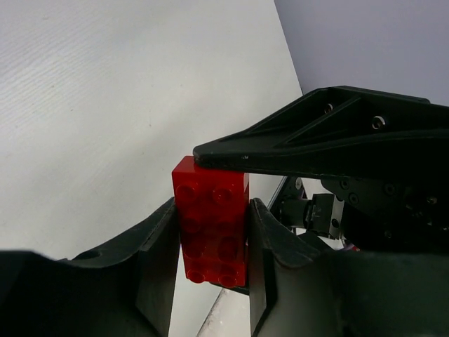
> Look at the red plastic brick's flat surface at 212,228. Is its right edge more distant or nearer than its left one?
nearer
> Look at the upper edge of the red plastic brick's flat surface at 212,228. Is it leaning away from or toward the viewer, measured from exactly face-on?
toward
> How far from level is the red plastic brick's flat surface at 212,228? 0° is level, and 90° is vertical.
61°
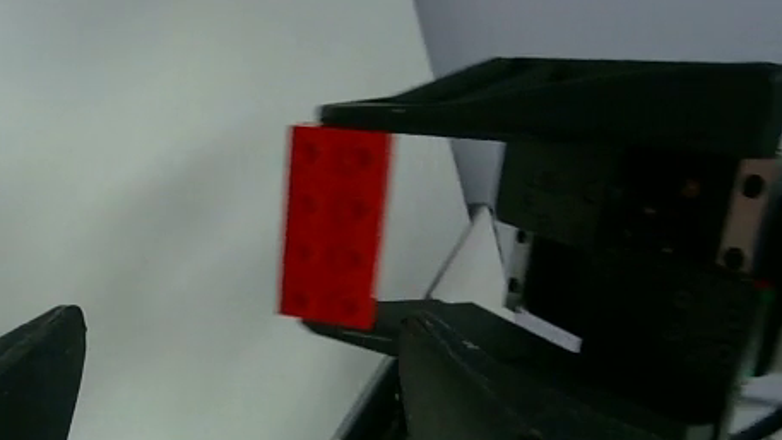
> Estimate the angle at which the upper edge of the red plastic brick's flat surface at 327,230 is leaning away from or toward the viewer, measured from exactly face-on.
12° toward
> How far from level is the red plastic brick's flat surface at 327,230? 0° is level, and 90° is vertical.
62°
